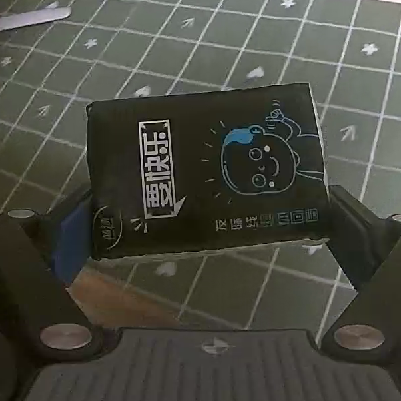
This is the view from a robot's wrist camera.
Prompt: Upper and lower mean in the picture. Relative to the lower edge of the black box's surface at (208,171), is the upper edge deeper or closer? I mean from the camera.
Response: deeper

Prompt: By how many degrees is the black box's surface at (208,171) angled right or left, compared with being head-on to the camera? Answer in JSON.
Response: {"direction": "left", "degrees": 1}

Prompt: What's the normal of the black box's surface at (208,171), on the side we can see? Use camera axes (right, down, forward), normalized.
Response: x=-0.03, y=-0.16, z=-0.99

